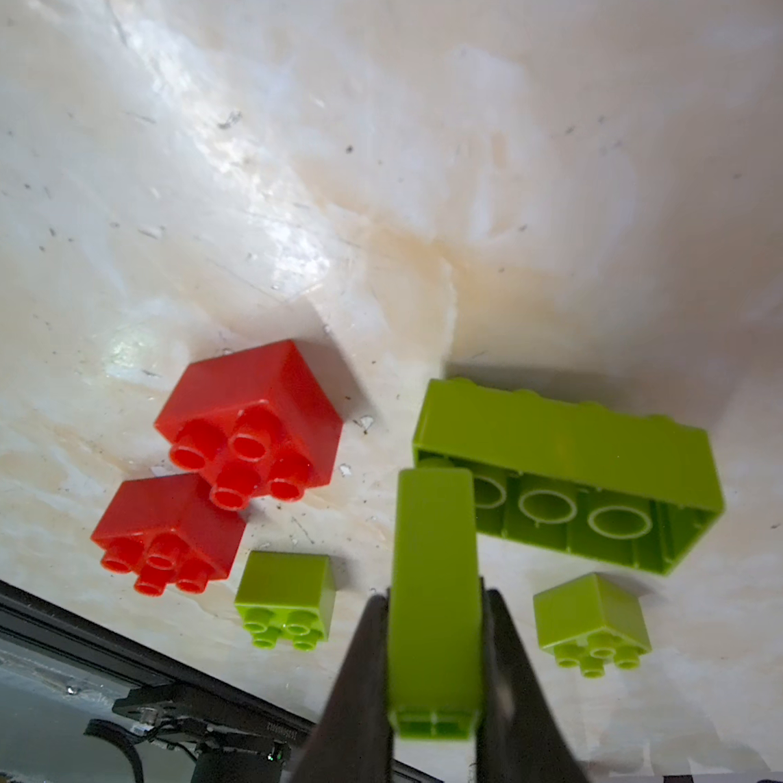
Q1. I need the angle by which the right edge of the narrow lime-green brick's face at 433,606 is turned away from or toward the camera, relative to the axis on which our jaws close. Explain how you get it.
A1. Normal (right, down, forward): x=0.00, y=-0.65, z=-0.76
Line between the fingertips: x=1.00, y=0.01, z=-0.09
Result: 3° away

